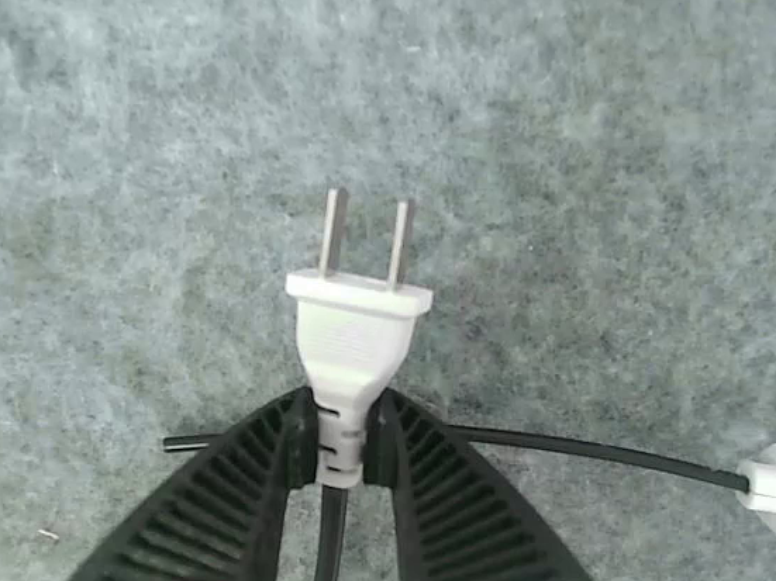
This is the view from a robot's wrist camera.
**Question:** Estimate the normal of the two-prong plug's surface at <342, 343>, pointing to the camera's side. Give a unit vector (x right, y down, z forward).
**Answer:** x=-0.18, y=0.35, z=-0.92

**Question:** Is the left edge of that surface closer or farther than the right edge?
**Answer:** farther

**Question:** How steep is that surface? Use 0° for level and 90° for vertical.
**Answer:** 21°

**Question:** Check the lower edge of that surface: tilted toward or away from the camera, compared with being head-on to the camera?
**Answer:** away from the camera

